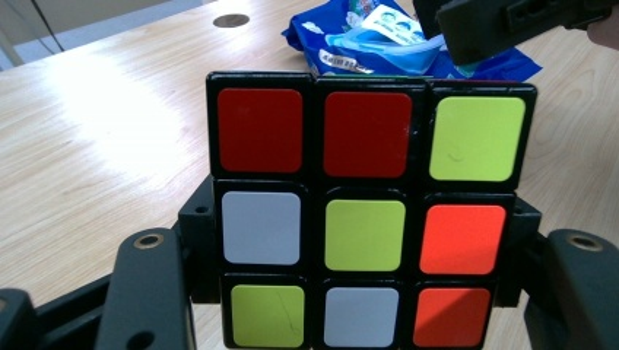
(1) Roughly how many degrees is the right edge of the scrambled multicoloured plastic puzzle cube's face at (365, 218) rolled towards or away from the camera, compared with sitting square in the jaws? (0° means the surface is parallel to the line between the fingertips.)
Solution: towards by 2 deg
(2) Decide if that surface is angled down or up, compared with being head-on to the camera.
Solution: down
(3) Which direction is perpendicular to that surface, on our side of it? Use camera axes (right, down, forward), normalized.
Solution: (-0.03, 0.27, -0.96)
